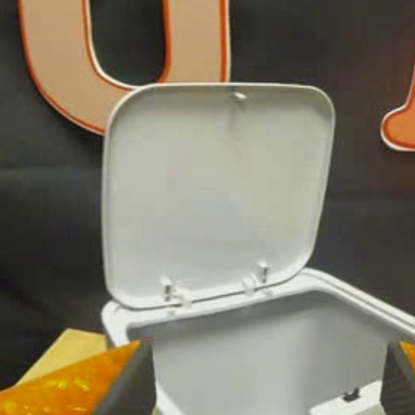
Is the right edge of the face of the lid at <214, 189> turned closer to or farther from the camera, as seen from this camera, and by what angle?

farther from the camera by 30°

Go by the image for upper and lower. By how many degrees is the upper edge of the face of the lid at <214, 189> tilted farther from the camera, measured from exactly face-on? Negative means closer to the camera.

-25

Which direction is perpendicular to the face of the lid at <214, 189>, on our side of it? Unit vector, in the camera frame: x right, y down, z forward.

(0.46, 0.41, -0.79)

